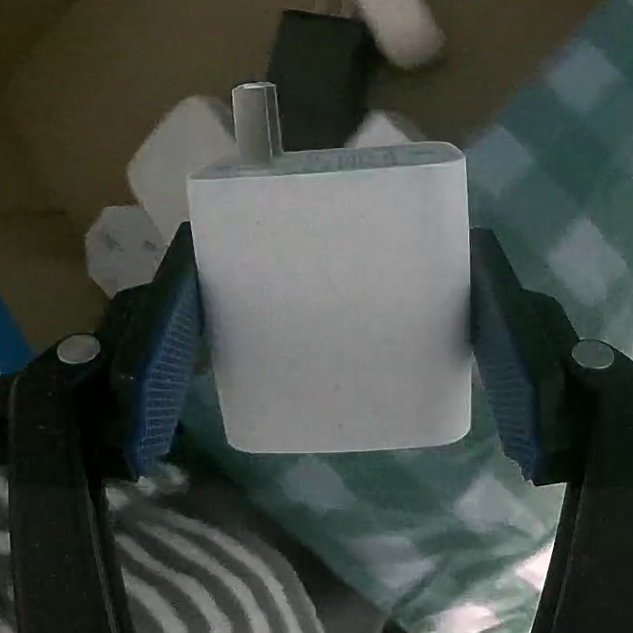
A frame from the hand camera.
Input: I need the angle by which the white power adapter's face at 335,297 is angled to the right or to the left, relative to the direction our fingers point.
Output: 5 degrees to the left
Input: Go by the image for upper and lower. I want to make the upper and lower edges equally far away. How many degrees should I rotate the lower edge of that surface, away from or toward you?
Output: turn it 21 degrees toward me
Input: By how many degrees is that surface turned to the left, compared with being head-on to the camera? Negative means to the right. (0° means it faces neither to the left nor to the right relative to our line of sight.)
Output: 5
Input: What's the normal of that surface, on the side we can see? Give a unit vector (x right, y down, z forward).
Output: [-0.11, 0.39, -0.92]
